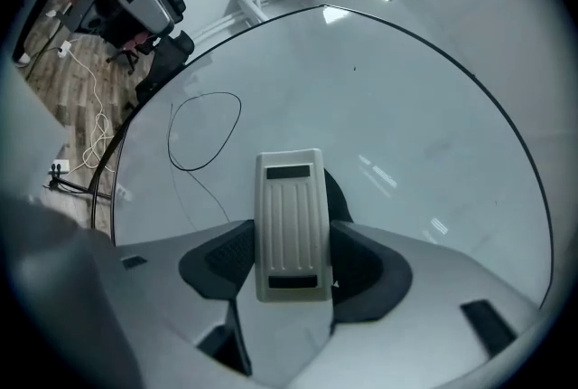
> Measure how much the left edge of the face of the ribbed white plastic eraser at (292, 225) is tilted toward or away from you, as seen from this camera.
away by 7 deg
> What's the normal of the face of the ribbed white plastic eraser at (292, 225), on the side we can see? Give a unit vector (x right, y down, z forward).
(-0.15, -0.16, -0.98)
